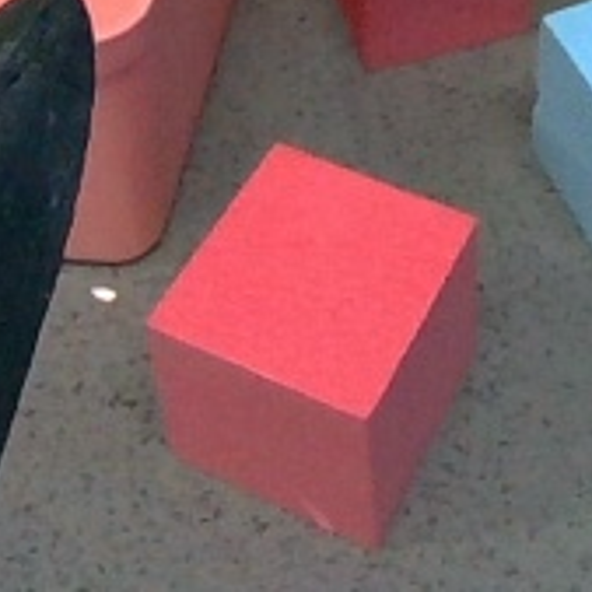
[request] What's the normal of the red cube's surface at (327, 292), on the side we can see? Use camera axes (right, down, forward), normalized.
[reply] (-0.07, -0.56, -0.83)
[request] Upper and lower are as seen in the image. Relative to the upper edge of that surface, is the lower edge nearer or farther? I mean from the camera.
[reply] nearer
